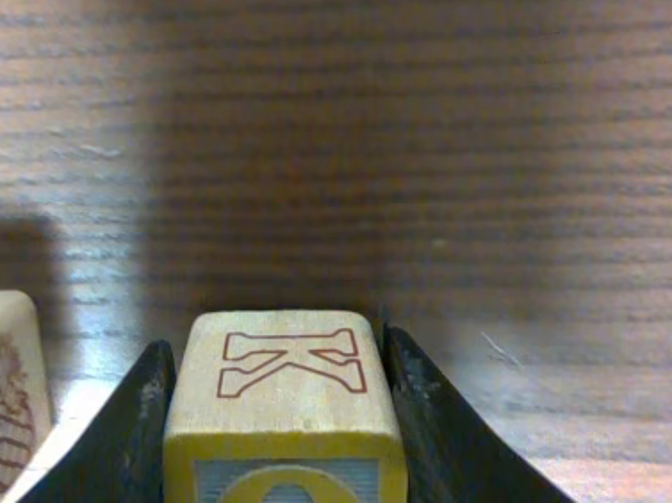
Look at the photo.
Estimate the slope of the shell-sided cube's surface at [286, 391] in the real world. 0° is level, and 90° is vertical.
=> 78°
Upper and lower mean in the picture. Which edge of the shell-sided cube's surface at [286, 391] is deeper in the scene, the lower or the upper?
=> upper
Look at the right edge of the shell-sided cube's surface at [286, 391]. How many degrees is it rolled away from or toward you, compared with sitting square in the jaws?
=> 2° toward
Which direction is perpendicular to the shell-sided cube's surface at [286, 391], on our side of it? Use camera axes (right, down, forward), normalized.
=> x=0.01, y=-0.91, z=-0.42
